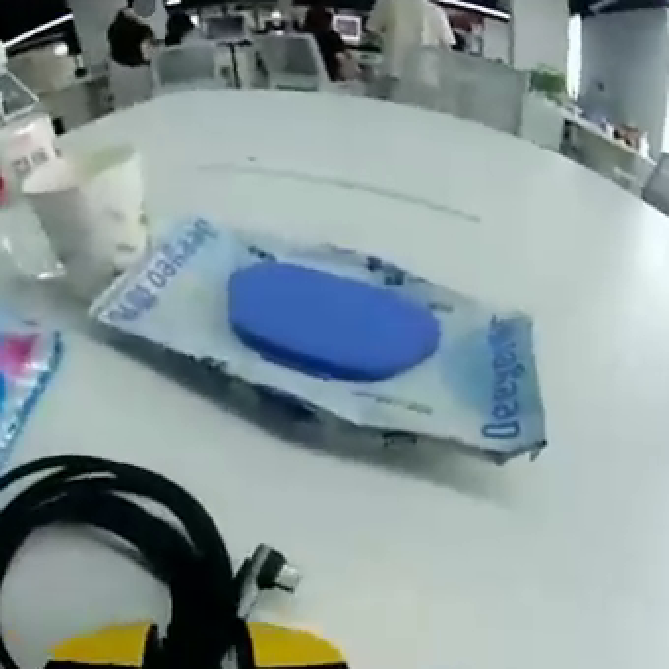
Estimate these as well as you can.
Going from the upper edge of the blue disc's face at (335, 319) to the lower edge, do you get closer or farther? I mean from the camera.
Closer.
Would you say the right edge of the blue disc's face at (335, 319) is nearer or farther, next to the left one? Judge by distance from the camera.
Farther.
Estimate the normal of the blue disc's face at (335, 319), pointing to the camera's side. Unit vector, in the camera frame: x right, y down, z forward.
x=0.12, y=-0.77, z=-0.63
